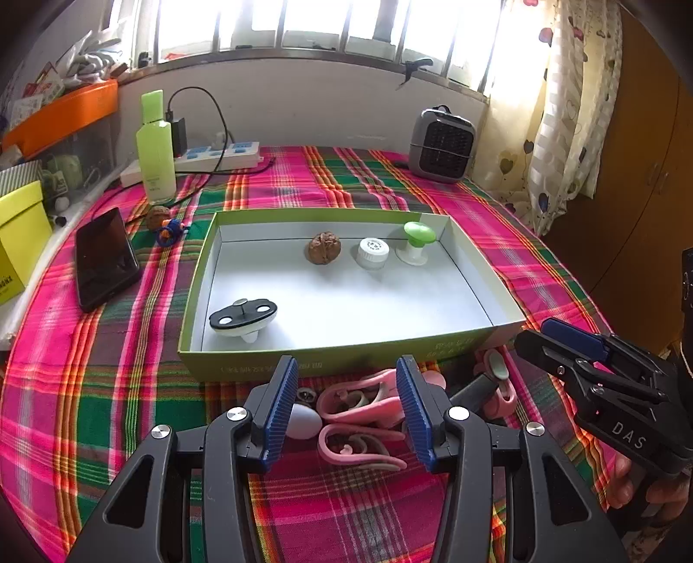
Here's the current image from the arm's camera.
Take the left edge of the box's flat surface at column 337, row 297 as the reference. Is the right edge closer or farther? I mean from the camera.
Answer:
farther
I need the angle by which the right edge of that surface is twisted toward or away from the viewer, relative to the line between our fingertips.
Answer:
away from the viewer by 8 degrees
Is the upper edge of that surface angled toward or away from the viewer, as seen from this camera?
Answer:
away from the viewer
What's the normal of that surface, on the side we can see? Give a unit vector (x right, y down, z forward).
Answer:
x=0.15, y=-0.70, z=-0.70
